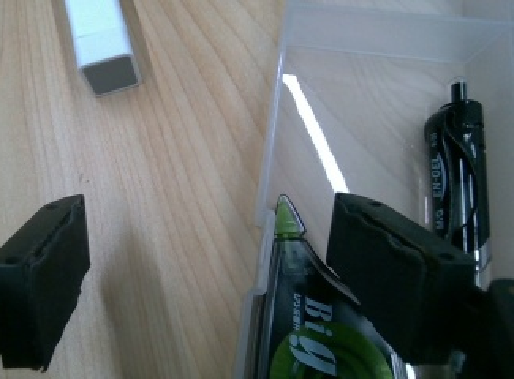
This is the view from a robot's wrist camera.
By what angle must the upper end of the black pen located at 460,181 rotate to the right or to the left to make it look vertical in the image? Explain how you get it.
Ends: upper 447,83; lower 473,283
Result: Turn it to the right by 7 degrees.

